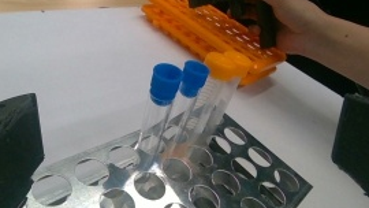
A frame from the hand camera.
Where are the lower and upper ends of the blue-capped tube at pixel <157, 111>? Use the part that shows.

<145, 159> and <169, 64>

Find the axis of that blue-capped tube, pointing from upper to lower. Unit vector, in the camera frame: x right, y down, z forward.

(-0.23, 0.66, 0.72)

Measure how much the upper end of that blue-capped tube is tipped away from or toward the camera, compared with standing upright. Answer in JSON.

{"direction": "toward", "degrees": 12}

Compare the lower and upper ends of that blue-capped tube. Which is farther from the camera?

Lower

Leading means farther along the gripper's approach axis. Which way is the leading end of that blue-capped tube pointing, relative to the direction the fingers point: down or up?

Down

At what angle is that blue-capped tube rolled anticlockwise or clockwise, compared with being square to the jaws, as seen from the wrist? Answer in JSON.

{"direction": "clockwise", "degrees": 10}

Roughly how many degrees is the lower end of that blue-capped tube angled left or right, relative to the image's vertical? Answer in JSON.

{"direction": "left", "degrees": 14}

